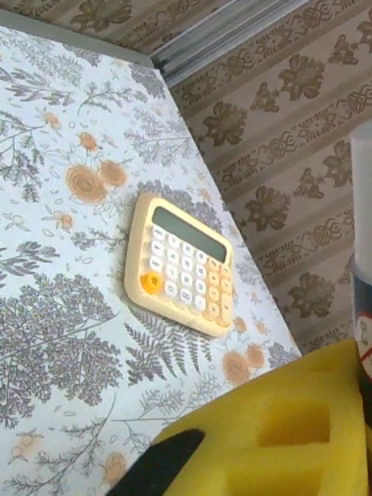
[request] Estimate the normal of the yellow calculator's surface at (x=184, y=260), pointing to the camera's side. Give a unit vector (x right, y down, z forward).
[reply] (0.71, -0.44, -0.55)
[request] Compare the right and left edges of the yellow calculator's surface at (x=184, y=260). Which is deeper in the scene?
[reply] Right.
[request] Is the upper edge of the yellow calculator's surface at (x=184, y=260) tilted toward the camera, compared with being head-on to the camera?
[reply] No.
